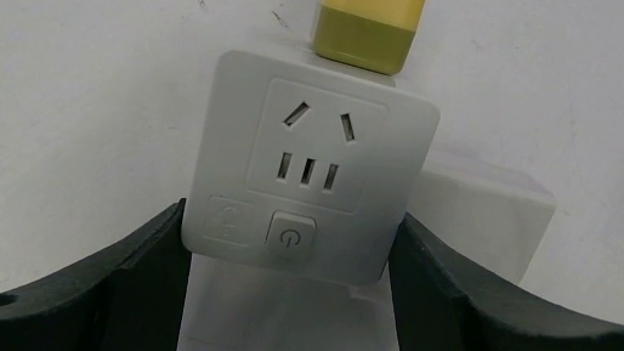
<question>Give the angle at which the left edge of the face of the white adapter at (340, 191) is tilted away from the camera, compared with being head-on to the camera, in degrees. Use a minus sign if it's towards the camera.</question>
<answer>-7</answer>
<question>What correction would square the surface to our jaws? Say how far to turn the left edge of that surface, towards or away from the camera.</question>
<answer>Turn it away from the camera by 4°.</answer>
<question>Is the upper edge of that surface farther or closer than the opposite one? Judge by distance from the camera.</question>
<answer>Closer.</answer>
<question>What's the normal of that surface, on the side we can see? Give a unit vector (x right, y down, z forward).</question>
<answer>(0.07, 0.30, -0.95)</answer>
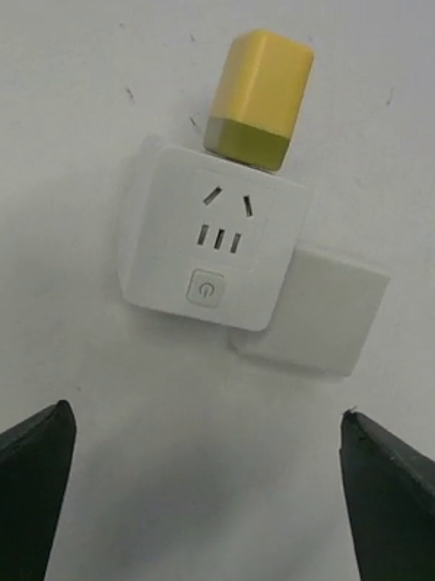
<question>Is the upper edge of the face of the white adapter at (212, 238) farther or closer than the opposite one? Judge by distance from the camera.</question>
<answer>Closer.</answer>
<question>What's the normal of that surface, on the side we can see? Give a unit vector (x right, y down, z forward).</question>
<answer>(0.20, 0.27, -0.94)</answer>
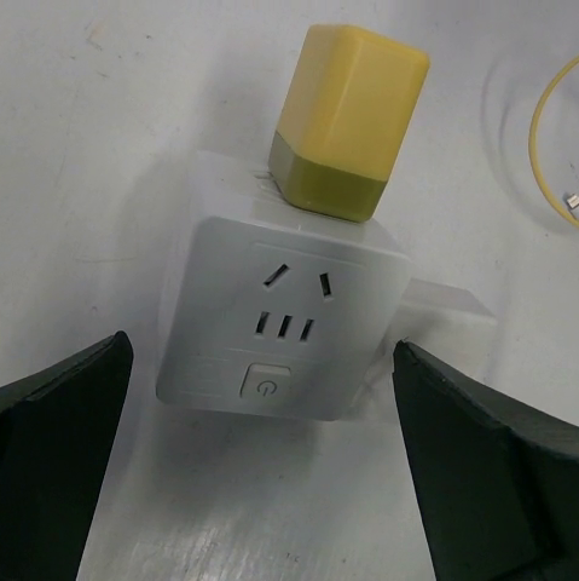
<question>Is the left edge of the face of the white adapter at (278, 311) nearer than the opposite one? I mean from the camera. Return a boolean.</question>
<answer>True</answer>
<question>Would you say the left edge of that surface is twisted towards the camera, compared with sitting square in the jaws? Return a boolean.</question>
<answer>True</answer>
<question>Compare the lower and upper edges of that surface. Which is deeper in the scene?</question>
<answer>Lower.</answer>
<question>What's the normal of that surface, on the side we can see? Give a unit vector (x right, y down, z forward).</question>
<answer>(0.19, 0.47, -0.86)</answer>
